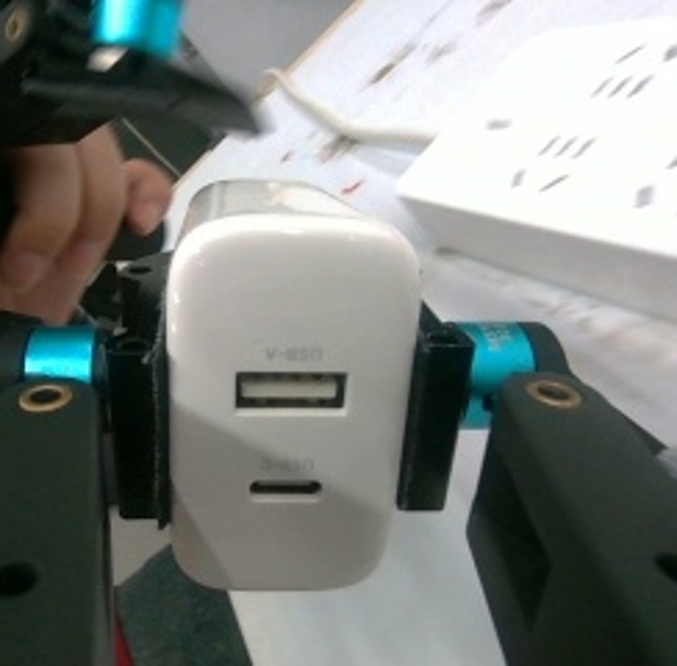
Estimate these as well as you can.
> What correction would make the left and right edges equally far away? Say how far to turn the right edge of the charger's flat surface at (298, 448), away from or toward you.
Turn it toward me by 7 deg
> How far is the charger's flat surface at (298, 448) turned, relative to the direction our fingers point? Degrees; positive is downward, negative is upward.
0
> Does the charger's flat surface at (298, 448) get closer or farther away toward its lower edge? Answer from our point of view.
Farther away
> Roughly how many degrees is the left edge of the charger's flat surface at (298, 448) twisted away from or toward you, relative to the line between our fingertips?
Away by 1 deg
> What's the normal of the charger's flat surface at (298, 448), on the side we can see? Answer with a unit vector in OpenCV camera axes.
[0.18, 0.31, -0.93]
